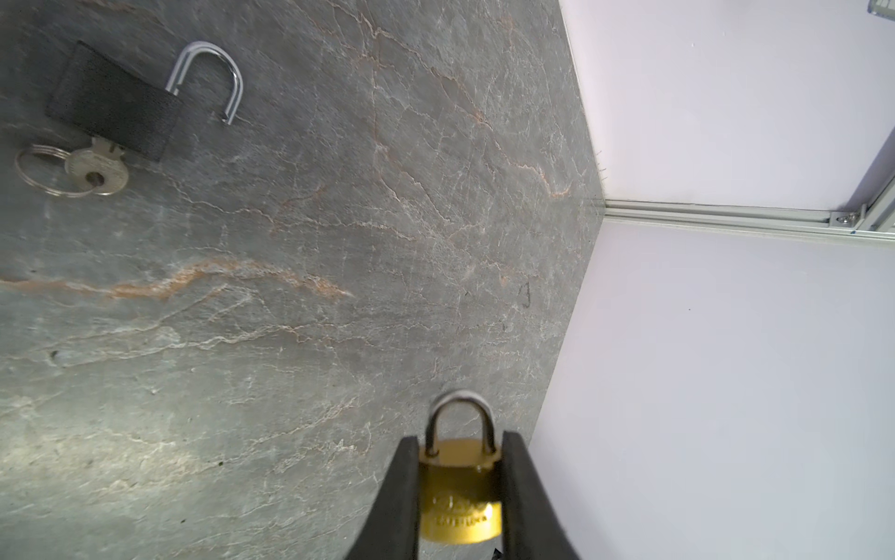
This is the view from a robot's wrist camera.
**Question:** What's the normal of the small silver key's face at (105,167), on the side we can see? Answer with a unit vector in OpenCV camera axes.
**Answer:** [0.69, 0.17, -0.70]

